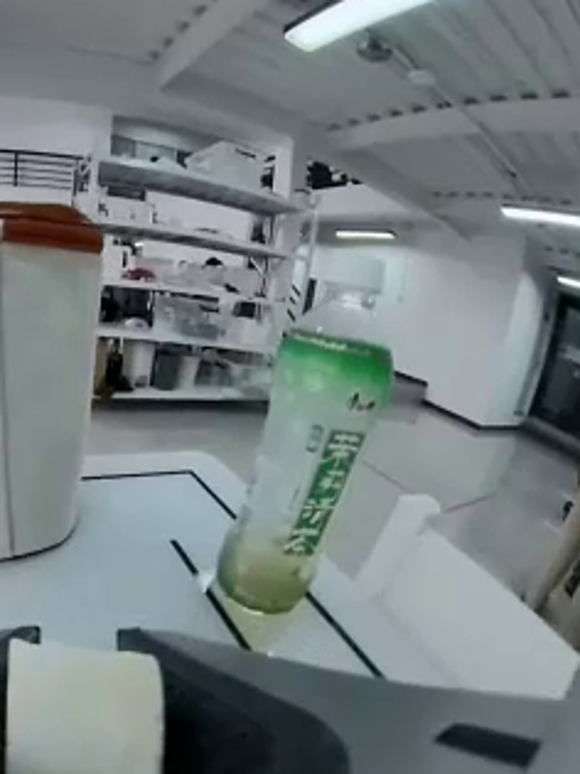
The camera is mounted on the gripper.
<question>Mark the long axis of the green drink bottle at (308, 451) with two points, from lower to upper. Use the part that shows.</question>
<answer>(244, 607) and (353, 281)</answer>
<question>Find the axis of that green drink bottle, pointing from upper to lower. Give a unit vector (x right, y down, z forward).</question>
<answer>x=-0.25, y=0.96, z=0.14</answer>
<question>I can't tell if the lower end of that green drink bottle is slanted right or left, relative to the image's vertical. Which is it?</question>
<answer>left</answer>
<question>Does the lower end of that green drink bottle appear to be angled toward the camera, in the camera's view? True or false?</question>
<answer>false</answer>
